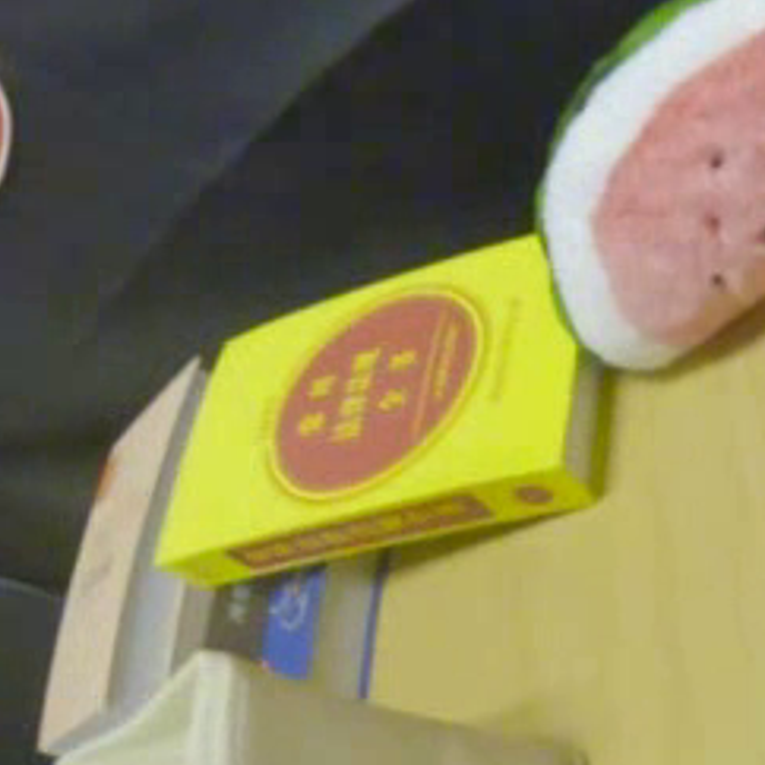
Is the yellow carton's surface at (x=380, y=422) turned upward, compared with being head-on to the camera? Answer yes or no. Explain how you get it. Normal (right, down, forward): x=-0.57, y=-0.56, z=-0.61
Result: Yes.
